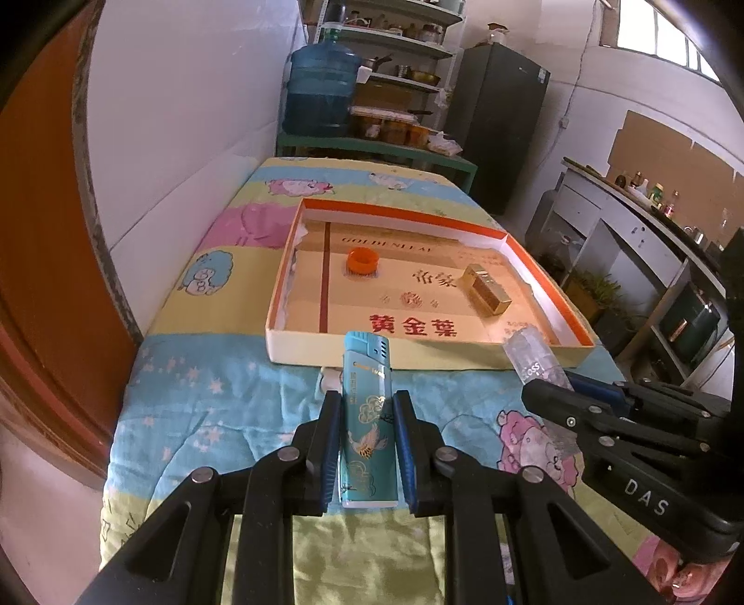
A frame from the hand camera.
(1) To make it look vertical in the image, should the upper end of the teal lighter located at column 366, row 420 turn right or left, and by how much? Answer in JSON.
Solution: {"turn": "none", "degrees": 0}
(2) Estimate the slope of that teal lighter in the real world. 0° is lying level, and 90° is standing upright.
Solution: 10°.
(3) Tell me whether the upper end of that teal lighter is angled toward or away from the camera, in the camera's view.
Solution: Away.
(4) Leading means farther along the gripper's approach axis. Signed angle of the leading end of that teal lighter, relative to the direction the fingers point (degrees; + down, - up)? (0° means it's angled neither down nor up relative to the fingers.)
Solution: -39
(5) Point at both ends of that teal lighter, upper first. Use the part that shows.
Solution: column 366, row 331 and column 366, row 507
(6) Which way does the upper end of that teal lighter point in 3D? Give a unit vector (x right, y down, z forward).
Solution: [-0.01, -0.77, 0.64]
